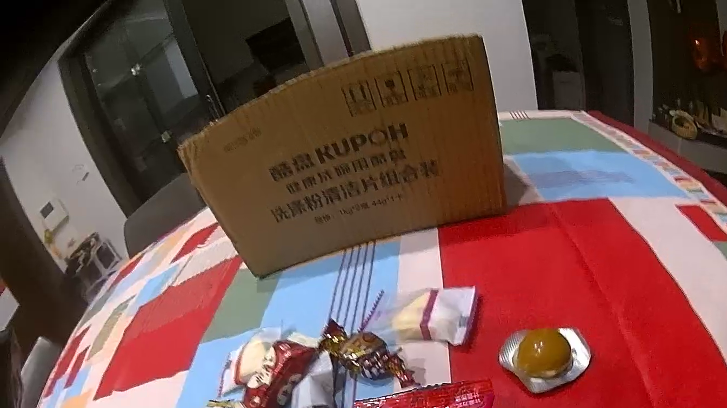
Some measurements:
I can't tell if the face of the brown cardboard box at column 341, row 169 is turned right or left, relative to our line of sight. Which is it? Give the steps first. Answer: Normal (right, down, forward): x=-0.08, y=0.46, z=-0.88
Result: left
